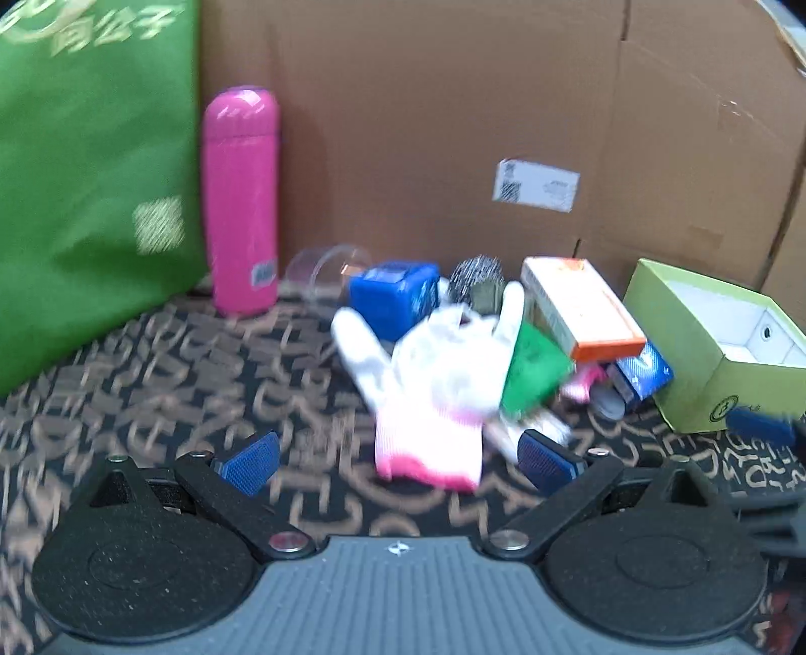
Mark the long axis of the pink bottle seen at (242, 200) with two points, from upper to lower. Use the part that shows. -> (246, 86) and (248, 316)
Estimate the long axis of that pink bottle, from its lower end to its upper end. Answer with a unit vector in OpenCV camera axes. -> x=0.10, y=-0.88, z=-0.46
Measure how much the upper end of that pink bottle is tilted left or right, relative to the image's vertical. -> Left by 1 degree
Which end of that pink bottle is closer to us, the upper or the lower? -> The upper end
